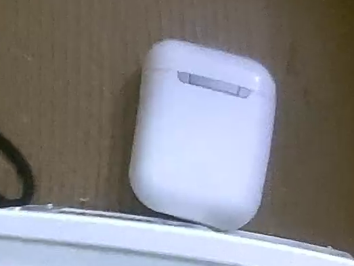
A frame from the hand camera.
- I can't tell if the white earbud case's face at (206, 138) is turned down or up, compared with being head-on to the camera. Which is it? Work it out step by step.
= Normal (right, down, forward): (0.17, -0.21, -0.96)
Result: Up
